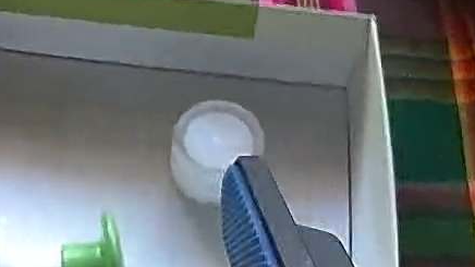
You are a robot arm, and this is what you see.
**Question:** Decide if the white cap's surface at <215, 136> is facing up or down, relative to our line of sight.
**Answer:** Up

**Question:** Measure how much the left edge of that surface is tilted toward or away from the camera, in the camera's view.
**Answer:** Toward by 4°

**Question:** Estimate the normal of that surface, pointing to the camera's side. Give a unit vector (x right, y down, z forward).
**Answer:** [0.09, -0.58, -0.81]

